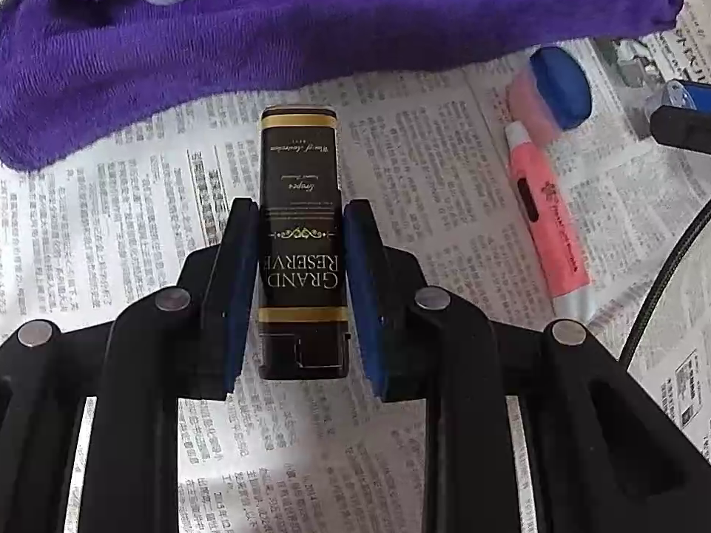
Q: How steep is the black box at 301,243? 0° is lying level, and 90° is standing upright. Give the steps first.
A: Ends: upper 299,106; lower 303,379
Axis, lower to upper (right, down, forward): x=-0.05, y=-0.99, z=0.11
Up: x=0.26, y=-0.13, z=-0.96
Result: 1°
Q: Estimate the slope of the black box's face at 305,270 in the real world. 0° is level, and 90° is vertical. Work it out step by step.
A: Normal (right, down, forward): x=0.12, y=-0.11, z=-0.99
Up: x=0.26, y=-0.13, z=-0.96
Result: 8°
